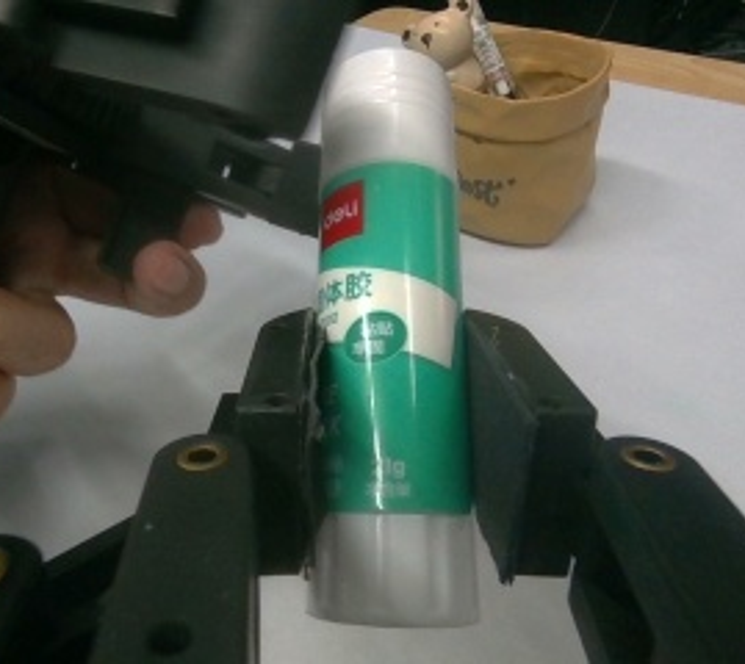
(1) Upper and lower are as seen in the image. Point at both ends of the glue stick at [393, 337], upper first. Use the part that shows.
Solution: [387, 50] and [397, 626]
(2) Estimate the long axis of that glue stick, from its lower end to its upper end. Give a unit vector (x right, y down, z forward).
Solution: [0.00, -0.94, 0.34]
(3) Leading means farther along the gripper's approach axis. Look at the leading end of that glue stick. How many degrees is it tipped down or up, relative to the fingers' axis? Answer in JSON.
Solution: {"direction": "up", "degrees": 52}
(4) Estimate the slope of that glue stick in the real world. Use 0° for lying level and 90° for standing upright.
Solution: 24 deg
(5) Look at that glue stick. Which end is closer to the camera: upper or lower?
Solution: the lower end
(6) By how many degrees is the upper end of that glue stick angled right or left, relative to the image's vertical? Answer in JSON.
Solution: {"direction": "left", "degrees": 1}
